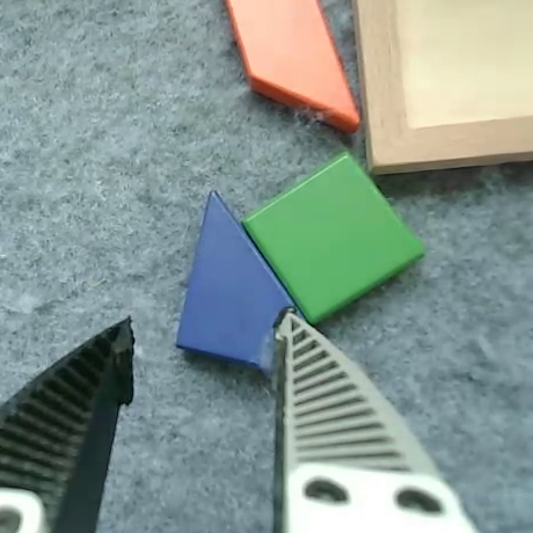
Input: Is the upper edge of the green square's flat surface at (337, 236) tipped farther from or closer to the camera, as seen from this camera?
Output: farther
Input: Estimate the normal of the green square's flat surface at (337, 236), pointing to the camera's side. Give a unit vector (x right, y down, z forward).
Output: (-0.02, -0.15, -0.99)
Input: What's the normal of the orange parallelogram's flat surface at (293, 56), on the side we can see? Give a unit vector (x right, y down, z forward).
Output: (0.00, -0.15, -0.99)
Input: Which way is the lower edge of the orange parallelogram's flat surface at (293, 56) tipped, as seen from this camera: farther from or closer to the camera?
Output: closer
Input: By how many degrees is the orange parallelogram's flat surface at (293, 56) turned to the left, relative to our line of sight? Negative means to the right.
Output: -1
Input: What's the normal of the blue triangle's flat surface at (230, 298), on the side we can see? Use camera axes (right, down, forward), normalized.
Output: (-0.06, -0.13, -0.99)
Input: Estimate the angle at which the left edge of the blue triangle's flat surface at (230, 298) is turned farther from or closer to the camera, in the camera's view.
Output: 8 deg farther
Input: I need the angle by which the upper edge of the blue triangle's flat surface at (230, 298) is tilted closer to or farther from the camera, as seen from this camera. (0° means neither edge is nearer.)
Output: 4 deg farther
